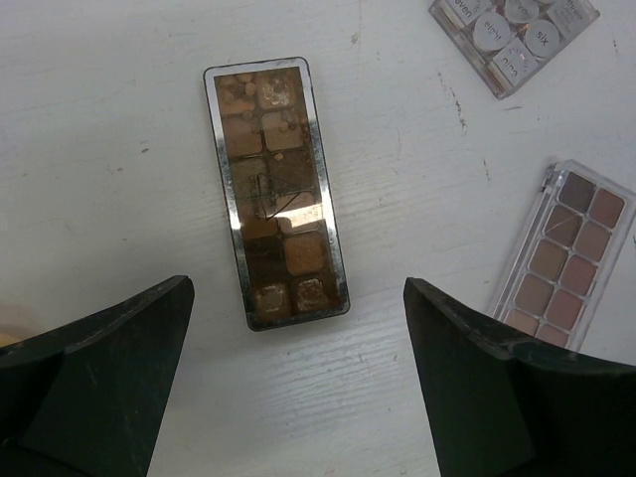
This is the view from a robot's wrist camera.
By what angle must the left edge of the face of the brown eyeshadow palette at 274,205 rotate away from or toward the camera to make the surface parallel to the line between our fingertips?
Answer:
turn it 8° away from the camera
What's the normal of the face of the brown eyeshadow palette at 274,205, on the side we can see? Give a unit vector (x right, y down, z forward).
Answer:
x=0.15, y=0.01, z=-0.99
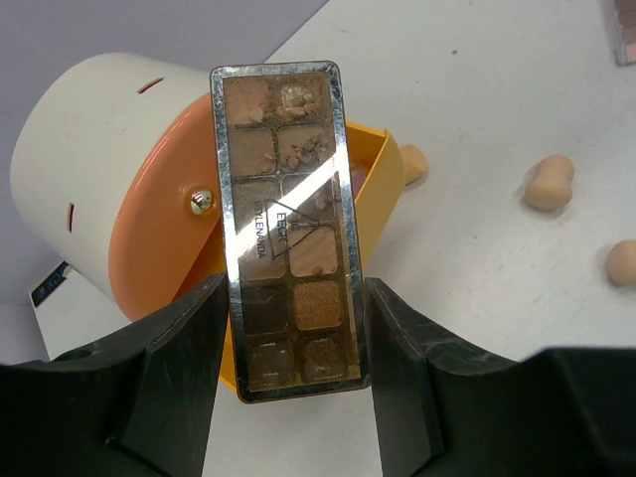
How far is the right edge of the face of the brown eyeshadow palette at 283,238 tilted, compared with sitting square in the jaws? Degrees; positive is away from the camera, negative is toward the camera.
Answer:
4
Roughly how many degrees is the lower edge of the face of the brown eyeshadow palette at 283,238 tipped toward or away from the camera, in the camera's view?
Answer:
5° toward the camera
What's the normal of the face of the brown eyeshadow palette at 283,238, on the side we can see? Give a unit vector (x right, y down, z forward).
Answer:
x=0.07, y=-0.08, z=-0.99
